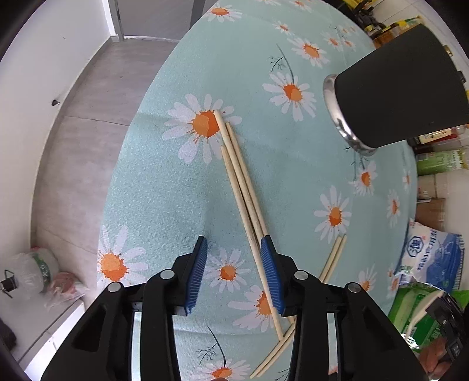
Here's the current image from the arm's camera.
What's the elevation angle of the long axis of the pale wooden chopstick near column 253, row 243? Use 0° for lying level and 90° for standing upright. 0 degrees
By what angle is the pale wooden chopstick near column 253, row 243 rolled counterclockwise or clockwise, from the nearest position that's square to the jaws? 18 degrees counterclockwise
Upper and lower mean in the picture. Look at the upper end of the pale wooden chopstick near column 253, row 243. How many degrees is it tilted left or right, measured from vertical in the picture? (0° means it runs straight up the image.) 17 degrees left
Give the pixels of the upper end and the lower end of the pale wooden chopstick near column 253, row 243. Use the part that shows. column 223, row 145 and column 281, row 339
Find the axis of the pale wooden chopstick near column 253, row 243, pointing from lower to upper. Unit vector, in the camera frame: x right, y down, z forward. (-0.29, -0.96, -0.01)
